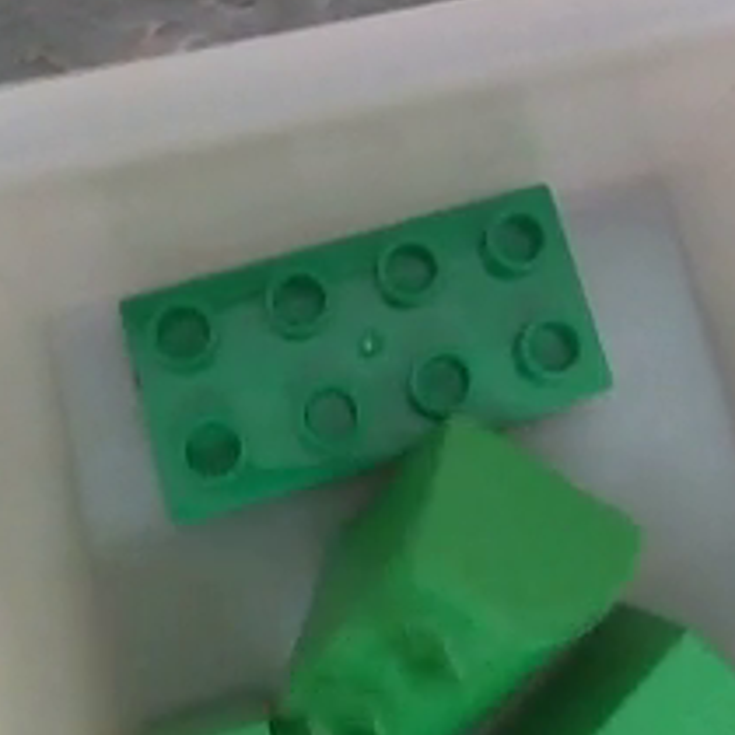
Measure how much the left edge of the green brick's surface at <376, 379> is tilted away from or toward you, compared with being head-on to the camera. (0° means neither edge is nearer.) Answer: Toward me by 7 deg
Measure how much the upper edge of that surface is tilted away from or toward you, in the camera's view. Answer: Away from me by 2 deg
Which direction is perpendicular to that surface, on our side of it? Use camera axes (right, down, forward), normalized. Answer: [0.12, -0.05, -0.99]
